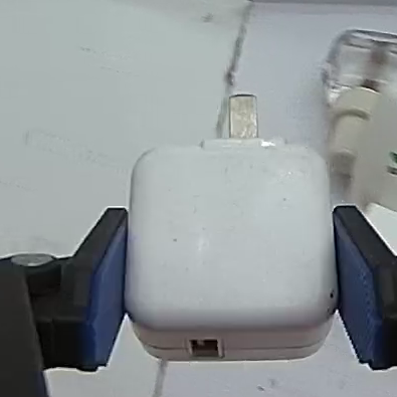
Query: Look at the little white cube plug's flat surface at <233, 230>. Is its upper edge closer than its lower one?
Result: no
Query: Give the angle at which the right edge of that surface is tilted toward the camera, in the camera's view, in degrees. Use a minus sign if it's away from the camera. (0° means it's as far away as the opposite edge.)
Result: 0
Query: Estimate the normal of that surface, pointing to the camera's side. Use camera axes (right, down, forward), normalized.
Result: x=-0.03, y=-0.52, z=-0.85
